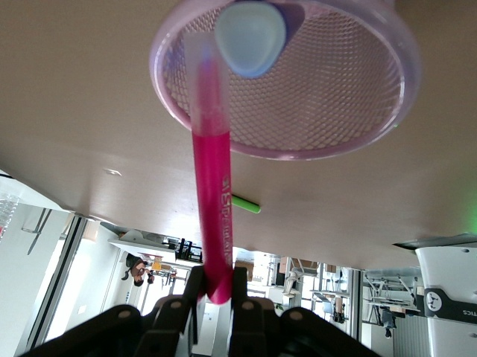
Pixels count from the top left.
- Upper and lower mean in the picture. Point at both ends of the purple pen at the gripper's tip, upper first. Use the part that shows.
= column 203, row 33 and column 221, row 303
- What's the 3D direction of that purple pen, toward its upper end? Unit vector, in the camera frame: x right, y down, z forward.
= (-0.01, -0.87, -0.49)
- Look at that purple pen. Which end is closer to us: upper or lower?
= Upper
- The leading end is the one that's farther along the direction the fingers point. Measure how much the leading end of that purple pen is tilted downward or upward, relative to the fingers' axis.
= Down by 67°
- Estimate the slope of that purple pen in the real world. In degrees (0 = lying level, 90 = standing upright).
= 39°
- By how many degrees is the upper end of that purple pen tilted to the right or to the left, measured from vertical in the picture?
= Left by 4°
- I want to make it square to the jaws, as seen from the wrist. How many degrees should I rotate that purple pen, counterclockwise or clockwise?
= 0°
